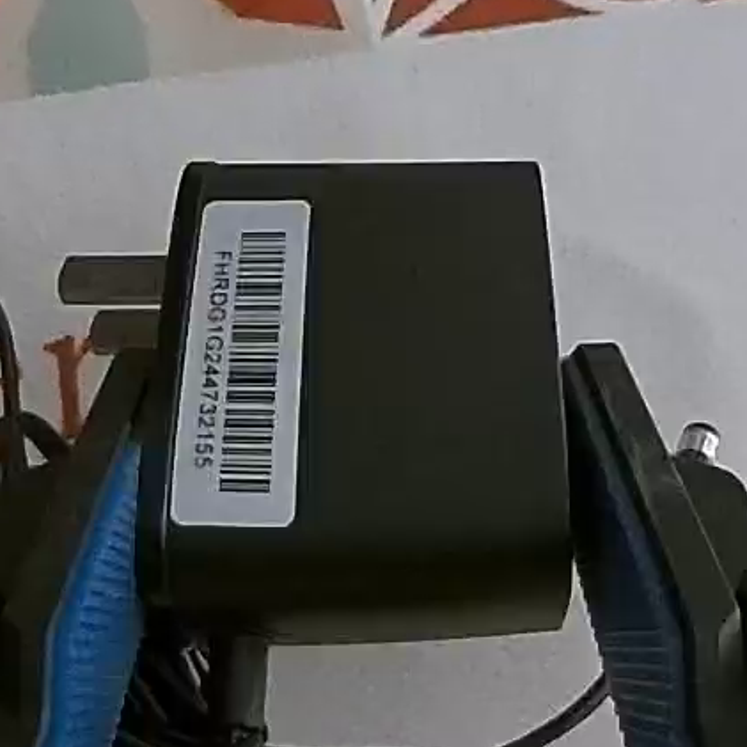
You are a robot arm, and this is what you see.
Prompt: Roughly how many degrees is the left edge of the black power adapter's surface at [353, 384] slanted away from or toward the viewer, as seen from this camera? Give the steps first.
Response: Normal (right, down, forward): (-0.03, -0.44, -0.90)
Result: away by 3 degrees

